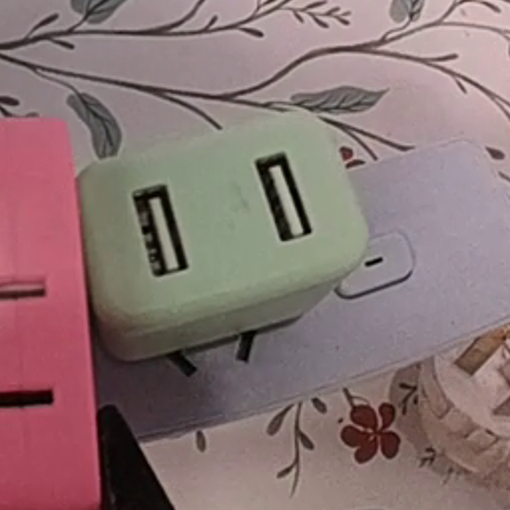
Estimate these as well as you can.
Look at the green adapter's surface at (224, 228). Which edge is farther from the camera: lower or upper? upper
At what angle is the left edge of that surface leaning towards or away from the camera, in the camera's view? 10 degrees towards
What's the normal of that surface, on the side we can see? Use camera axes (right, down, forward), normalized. [0.21, -0.20, -0.96]
